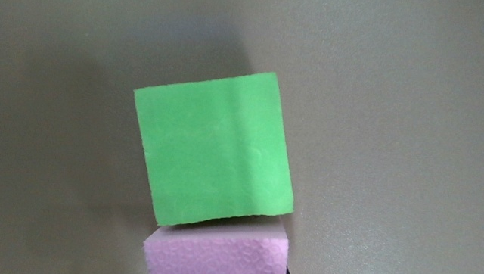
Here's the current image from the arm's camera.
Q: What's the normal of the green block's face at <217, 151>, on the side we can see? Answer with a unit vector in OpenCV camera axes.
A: (-0.05, -0.10, -0.99)
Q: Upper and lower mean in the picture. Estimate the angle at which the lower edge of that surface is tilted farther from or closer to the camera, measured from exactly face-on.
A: Closer by 3 degrees.
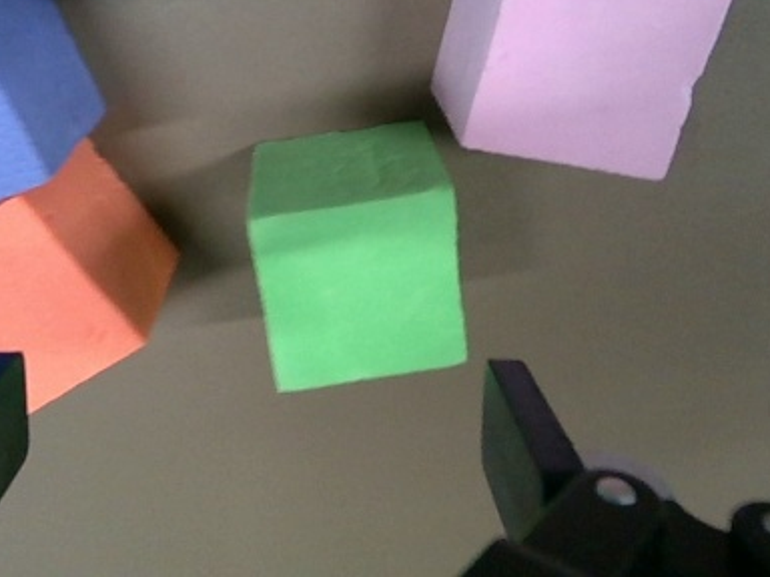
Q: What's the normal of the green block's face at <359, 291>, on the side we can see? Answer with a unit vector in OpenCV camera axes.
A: (0.09, 0.50, -0.86)
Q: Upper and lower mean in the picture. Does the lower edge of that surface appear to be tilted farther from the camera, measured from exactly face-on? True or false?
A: True.
